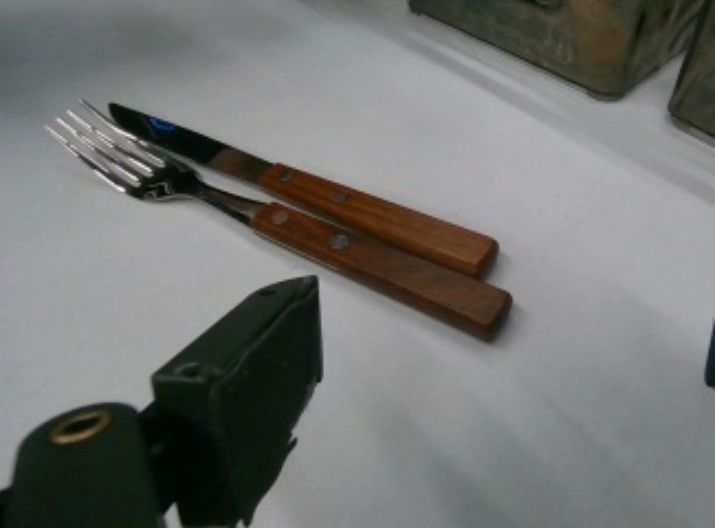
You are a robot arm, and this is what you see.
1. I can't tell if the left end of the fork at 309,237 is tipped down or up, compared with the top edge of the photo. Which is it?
Up.
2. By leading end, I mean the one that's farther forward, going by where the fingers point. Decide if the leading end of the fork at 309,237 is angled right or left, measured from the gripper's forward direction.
Left.
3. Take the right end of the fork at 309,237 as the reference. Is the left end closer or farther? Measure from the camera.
Farther.
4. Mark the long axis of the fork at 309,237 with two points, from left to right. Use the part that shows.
46,128 and 506,318
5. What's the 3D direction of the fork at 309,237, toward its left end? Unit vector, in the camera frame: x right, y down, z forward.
x=-0.78, y=-0.33, z=0.53
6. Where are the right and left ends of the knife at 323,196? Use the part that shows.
493,262 and 106,112
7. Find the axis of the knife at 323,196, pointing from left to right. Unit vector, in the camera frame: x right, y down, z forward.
x=0.77, y=0.35, z=-0.54
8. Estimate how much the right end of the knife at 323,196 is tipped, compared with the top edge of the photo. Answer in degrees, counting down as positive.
21
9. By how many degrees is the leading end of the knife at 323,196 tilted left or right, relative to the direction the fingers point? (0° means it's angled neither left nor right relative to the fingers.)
Left by 63°.
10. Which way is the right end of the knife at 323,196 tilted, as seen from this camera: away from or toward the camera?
Toward.
